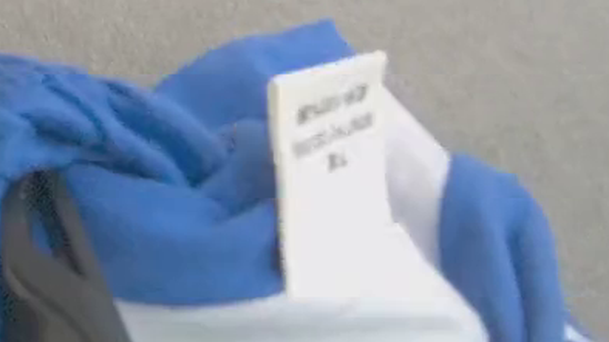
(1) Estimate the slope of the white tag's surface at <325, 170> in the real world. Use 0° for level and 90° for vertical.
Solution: 43°
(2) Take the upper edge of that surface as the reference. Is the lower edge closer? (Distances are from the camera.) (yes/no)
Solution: No
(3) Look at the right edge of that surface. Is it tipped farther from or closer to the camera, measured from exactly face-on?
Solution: Farther
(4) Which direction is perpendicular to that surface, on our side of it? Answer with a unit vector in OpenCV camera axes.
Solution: x=0.82, y=0.10, z=-0.56
